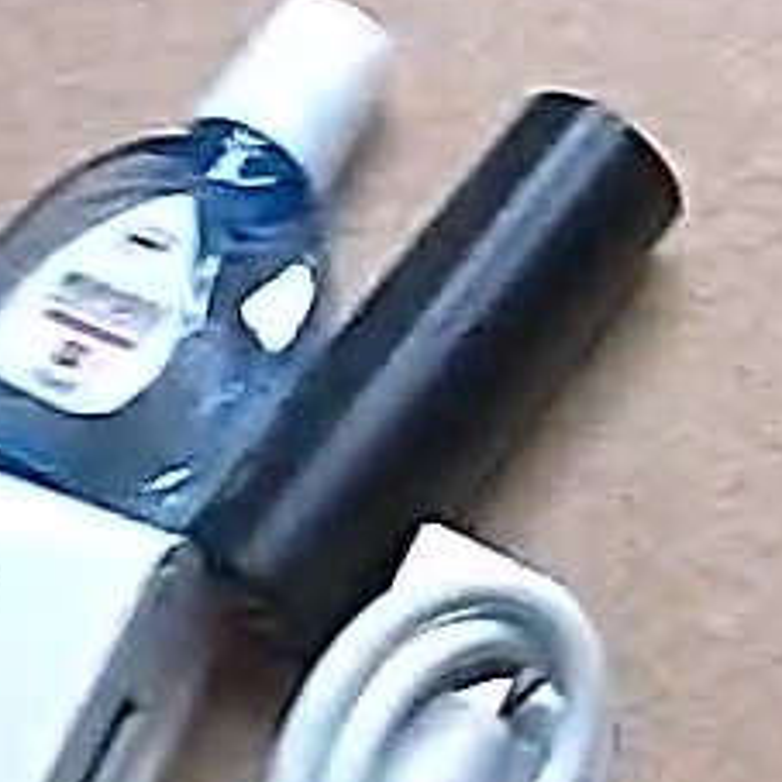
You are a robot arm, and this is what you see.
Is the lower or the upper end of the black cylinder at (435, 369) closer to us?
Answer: Lower
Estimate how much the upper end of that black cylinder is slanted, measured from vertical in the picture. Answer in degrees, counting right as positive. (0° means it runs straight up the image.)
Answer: 38
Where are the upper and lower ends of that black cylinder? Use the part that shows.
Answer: (628, 122) and (241, 617)
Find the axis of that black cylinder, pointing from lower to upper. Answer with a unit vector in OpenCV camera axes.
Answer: [0.58, -0.74, 0.34]
